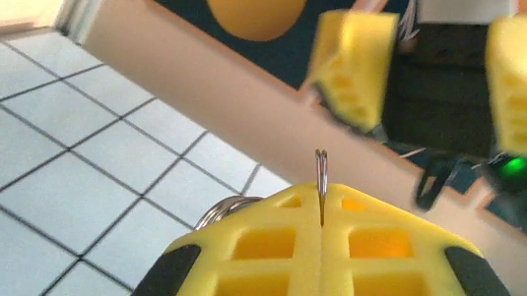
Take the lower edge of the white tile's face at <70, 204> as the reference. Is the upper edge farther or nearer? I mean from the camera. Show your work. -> Normal (right, down, forward): [0.48, -0.73, -0.49]
Result: Farther.
